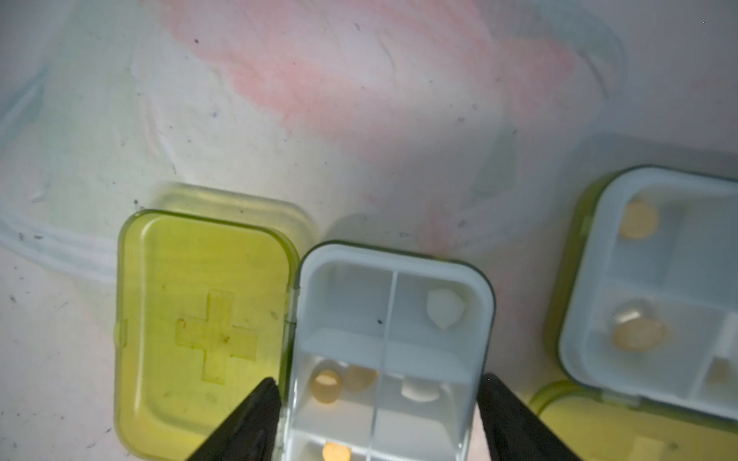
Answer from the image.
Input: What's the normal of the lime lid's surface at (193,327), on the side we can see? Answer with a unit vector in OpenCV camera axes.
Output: (-0.12, 0.08, -0.99)
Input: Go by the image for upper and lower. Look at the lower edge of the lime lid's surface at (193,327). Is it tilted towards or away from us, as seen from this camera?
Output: Away from us.
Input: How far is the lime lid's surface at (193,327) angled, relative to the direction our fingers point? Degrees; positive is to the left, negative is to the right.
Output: 7
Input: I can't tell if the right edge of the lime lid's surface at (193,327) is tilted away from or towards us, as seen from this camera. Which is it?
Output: Towards us.
